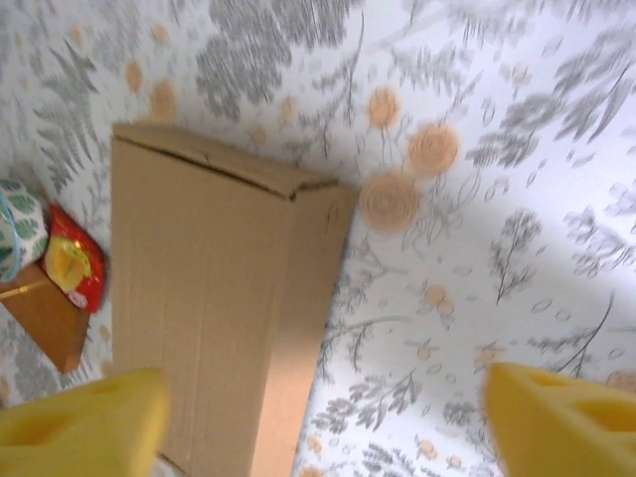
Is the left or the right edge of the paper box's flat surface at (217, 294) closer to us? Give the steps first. Normal (right, down, forward): x=-0.49, y=0.23, z=-0.84
Result: right
